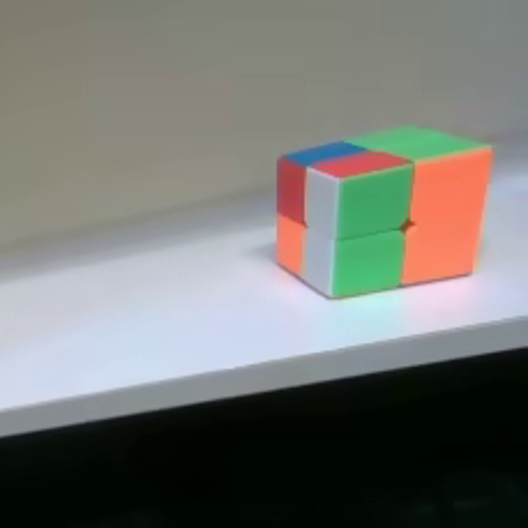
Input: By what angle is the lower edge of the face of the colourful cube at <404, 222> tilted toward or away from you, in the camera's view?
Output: Away by 23 degrees
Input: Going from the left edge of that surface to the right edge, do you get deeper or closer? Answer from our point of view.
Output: Deeper
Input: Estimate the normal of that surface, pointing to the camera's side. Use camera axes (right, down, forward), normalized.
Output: (0.33, 0.38, -0.86)
